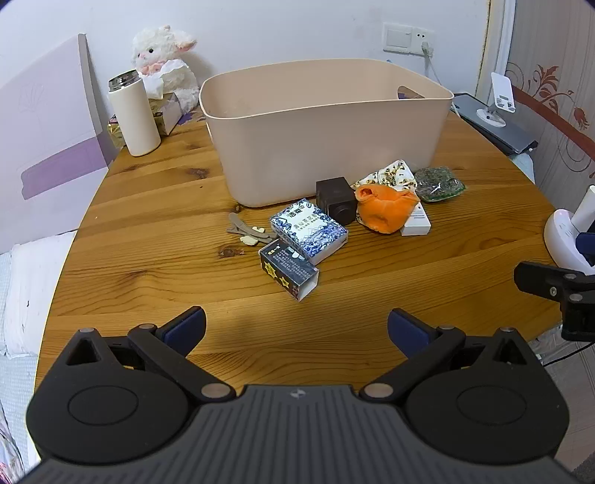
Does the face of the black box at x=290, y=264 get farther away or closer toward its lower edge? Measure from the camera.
closer

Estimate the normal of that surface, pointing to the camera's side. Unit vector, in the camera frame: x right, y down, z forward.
x=-0.04, y=-0.66, z=-0.75

